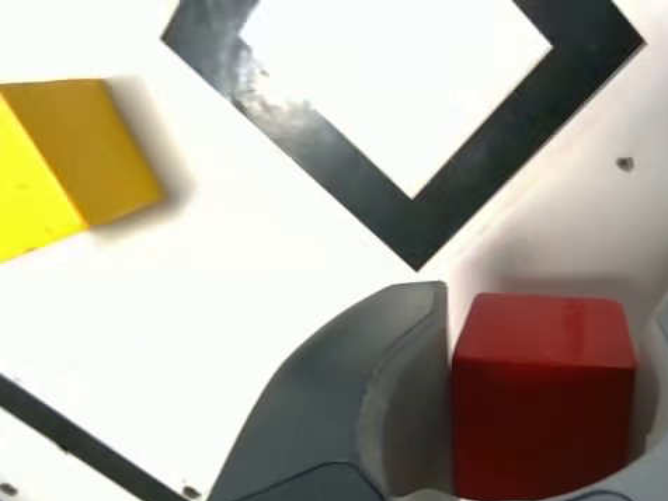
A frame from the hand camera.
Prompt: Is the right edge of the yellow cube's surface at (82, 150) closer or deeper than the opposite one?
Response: deeper

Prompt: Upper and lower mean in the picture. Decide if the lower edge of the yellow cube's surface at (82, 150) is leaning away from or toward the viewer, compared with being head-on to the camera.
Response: toward

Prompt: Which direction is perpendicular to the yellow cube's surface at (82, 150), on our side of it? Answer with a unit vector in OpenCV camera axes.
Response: x=0.86, y=-0.28, z=-0.42

